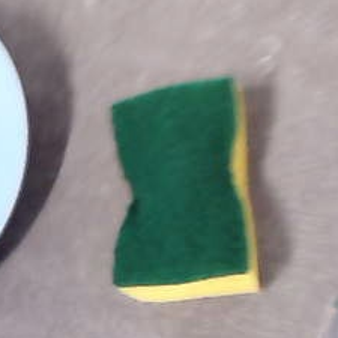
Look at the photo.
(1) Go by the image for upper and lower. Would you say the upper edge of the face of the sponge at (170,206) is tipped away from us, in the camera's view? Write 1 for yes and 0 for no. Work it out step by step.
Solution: Normal (right, down, forward): (-0.39, -0.29, -0.87)
Result: 1
